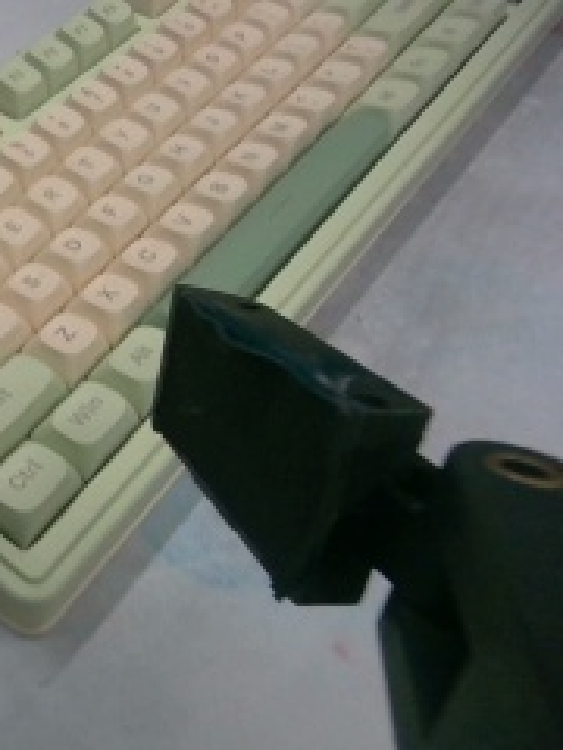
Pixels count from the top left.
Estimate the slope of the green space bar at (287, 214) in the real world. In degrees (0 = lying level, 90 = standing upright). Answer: 1 degree
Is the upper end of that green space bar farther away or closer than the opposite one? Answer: Farther away
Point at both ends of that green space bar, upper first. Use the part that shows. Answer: (384, 112) and (205, 301)
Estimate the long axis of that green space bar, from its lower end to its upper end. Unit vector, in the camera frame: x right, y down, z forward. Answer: [0.45, -0.62, 0.64]
